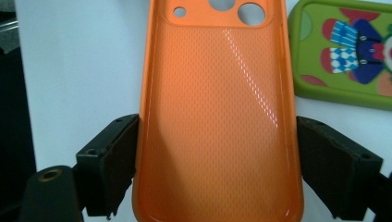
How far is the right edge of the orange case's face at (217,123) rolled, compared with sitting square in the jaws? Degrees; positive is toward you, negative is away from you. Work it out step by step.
Normal (right, down, forward): x=0.02, y=-0.27, z=-0.96
Line between the fingertips: x=1.00, y=0.01, z=0.01
Result: -1

